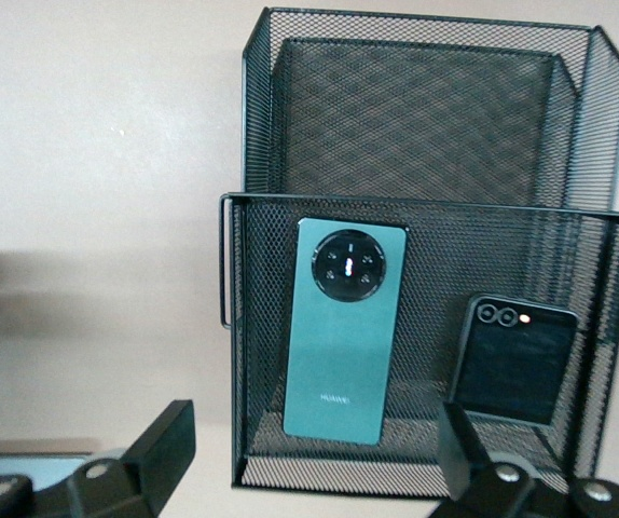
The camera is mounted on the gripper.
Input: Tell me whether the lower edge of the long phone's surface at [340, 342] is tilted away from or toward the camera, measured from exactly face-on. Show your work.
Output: Normal (right, down, forward): [-0.12, 0.21, -0.97]
Result: away
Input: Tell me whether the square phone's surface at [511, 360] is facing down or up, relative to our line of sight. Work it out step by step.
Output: Normal (right, down, forward): [-0.13, 0.15, -0.98]
Result: down
